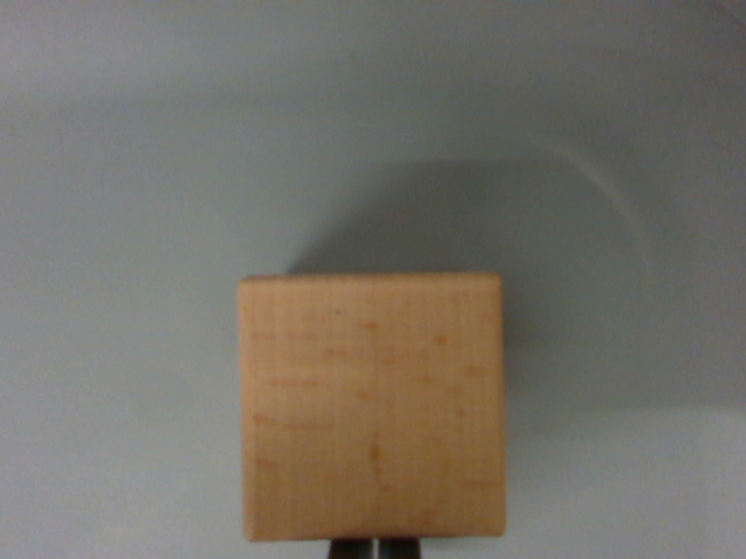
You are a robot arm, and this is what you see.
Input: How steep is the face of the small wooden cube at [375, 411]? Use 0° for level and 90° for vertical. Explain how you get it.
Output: Normal (right, down, forward): (-0.01, 0.01, -1.00)
Up: (-0.02, 0.04, -1.00)
Result: 1 degree
